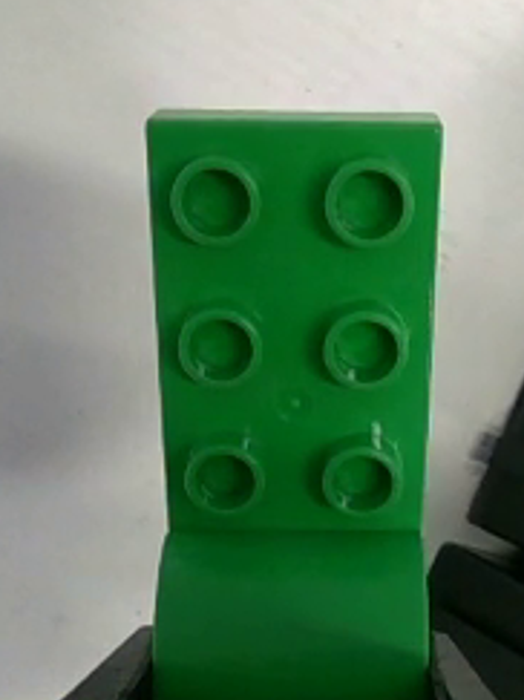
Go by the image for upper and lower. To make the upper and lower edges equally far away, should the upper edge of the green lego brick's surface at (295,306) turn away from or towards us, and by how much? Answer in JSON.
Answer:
{"turn": "away", "degrees": 15}
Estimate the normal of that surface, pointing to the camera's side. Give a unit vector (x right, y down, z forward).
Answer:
x=-0.02, y=0.29, z=-0.96
